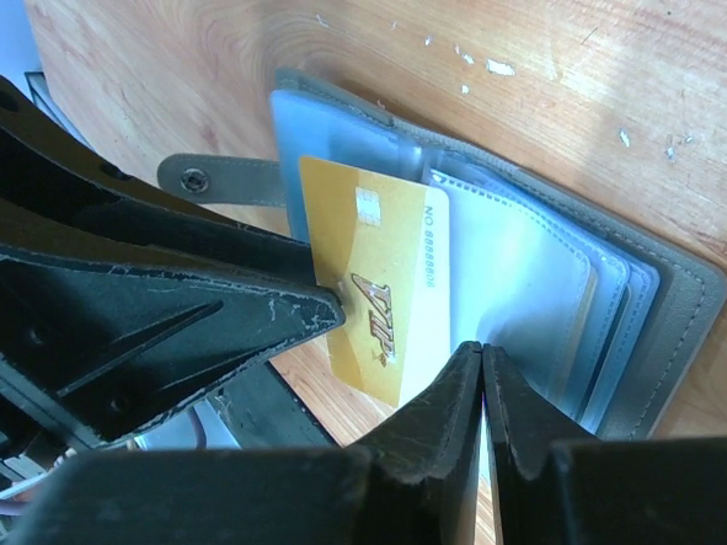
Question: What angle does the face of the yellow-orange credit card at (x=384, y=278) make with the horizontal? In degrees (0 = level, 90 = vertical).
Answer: 14 deg

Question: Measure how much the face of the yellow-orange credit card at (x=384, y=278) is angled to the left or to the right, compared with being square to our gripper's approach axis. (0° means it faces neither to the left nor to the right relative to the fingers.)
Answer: 31 deg left

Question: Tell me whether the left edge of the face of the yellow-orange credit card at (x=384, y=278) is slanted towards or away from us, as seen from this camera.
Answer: Away

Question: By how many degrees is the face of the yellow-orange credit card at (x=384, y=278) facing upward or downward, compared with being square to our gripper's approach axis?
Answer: 22 deg up

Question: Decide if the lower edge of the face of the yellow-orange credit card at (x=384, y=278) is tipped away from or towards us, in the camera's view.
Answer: Away

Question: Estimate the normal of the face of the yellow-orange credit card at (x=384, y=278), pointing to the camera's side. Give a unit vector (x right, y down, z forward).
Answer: [-0.66, 0.39, -0.64]

